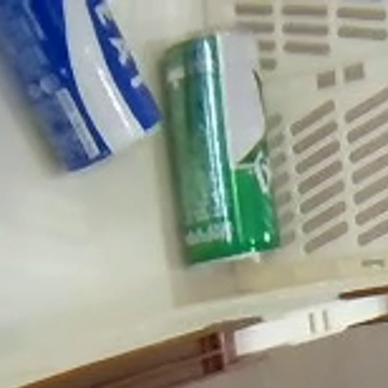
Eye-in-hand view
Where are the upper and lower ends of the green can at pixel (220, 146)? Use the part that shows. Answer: (205, 34) and (238, 258)
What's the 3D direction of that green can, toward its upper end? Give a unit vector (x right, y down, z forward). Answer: [-0.19, -0.98, 0.05]
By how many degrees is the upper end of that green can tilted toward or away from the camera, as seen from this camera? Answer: away by 6°
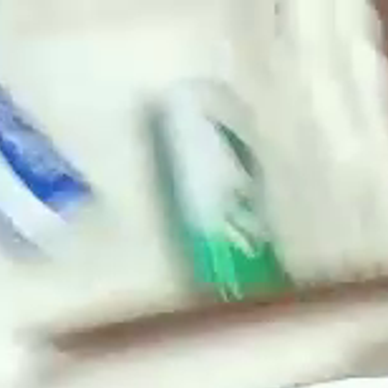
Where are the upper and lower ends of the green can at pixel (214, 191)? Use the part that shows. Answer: (188, 83) and (241, 299)
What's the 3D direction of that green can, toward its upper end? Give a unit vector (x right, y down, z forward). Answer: [-0.23, -0.92, 0.33]
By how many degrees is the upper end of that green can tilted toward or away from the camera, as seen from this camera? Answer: away by 19°
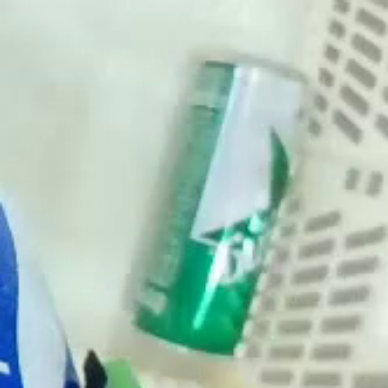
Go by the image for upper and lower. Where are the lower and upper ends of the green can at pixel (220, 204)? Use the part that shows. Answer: (181, 348) and (253, 60)
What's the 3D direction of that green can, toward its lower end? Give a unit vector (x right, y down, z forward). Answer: [-0.24, 0.97, 0.01]
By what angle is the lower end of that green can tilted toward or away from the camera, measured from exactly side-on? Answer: away by 1°
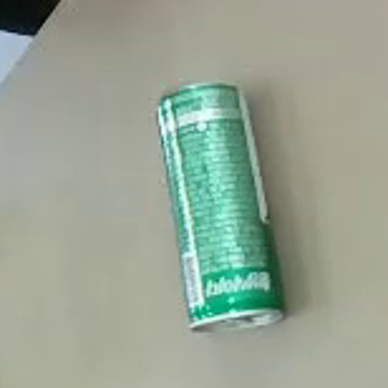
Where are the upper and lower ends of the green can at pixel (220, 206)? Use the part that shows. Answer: (198, 84) and (239, 329)
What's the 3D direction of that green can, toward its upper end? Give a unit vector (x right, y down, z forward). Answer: [-0.16, -0.96, 0.24]
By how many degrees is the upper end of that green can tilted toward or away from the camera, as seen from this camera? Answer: away by 13°
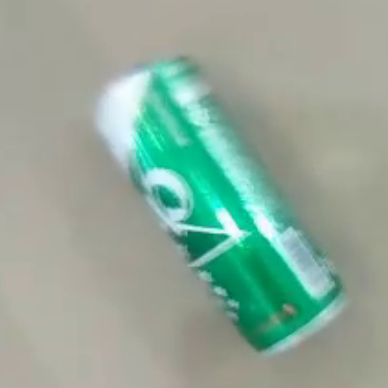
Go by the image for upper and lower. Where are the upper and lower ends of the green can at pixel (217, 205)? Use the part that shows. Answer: (127, 72) and (312, 334)
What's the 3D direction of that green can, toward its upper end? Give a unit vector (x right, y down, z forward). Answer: [-0.58, -0.81, 0.07]
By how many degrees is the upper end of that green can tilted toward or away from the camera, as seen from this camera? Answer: away by 2°
